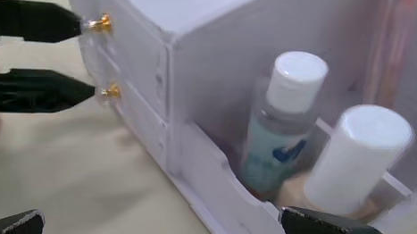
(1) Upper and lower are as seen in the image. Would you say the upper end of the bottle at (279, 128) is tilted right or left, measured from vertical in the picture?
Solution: Right
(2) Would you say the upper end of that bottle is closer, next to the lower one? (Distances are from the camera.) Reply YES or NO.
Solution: YES
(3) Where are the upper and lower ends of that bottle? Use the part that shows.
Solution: (304, 52) and (257, 197)
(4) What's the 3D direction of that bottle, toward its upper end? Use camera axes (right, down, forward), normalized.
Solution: x=0.10, y=-0.81, z=-0.58
